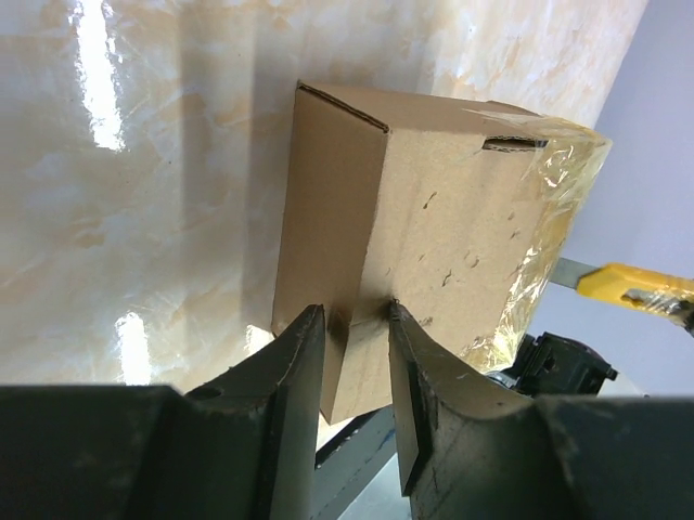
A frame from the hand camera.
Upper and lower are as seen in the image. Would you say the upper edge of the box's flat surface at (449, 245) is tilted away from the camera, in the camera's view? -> no
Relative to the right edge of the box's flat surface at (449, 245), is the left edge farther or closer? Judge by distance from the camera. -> closer
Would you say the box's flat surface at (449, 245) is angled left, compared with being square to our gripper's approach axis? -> no
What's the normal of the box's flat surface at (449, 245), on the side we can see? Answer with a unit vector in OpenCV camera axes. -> [0.51, 0.49, -0.71]
